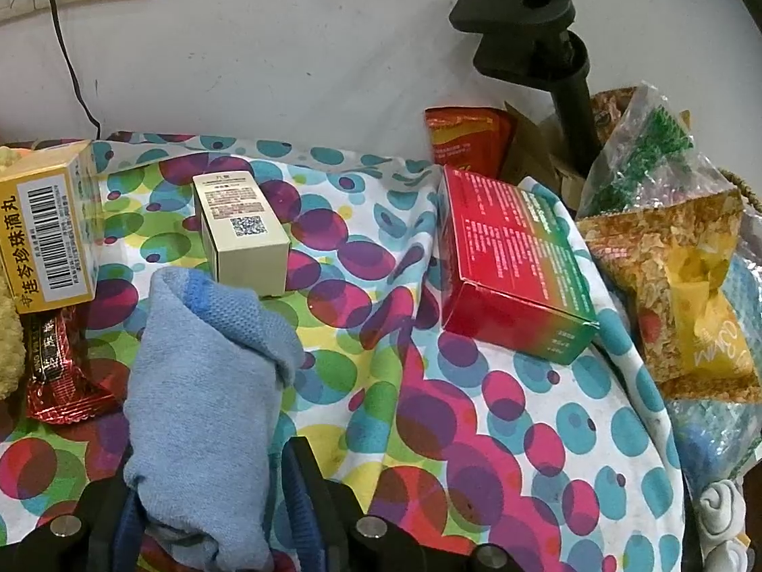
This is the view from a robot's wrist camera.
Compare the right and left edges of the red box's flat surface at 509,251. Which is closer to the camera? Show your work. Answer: Normal (right, down, forward): (0.20, -0.72, -0.67)
Result: Left
